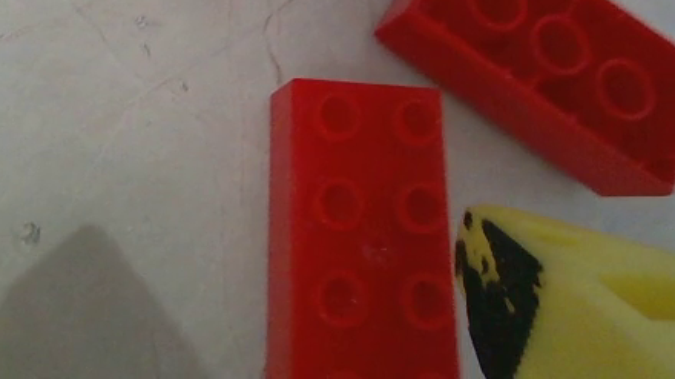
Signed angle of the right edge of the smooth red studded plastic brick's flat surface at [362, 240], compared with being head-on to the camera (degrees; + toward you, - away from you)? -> -19
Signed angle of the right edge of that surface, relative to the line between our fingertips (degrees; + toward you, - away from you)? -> -6
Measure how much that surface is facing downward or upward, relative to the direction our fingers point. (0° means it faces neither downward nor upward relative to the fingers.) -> up by 44 degrees
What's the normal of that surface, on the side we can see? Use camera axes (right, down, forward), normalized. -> (0.30, -0.03, -0.95)
